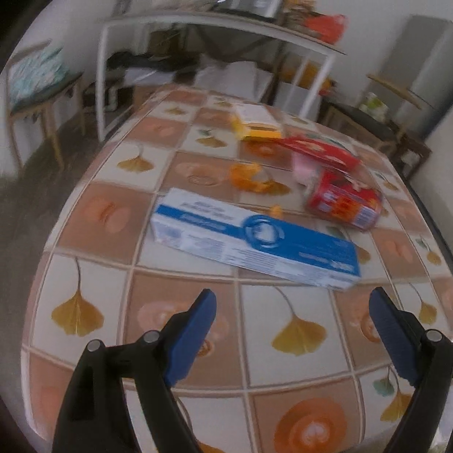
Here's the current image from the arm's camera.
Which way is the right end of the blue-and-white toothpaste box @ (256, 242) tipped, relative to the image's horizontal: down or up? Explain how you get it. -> Ends: right (362, 270); left (153, 211)
Result: down
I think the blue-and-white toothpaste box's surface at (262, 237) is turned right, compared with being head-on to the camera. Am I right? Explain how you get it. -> Normal (right, down, forward): [0.14, -0.64, -0.76]
Result: yes
